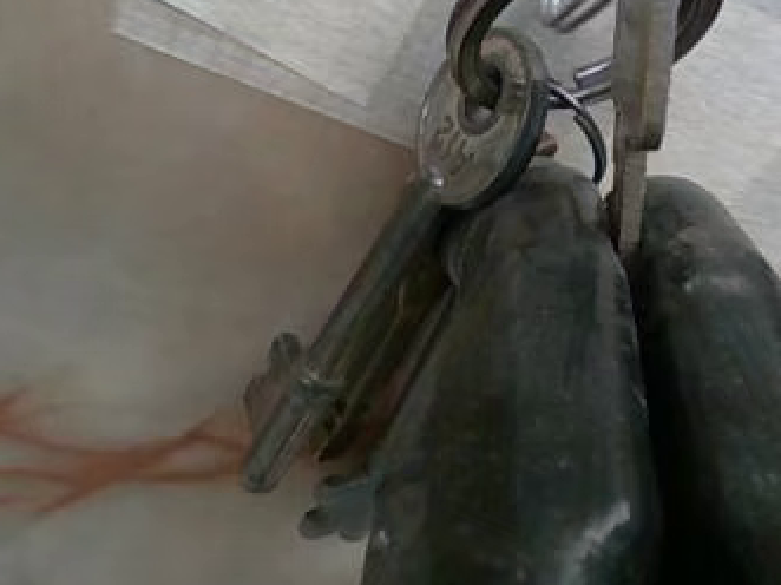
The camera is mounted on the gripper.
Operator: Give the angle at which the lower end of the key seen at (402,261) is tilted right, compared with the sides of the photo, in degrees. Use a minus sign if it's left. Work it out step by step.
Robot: Ends: lower (260,496); upper (534,44)
Result: -31
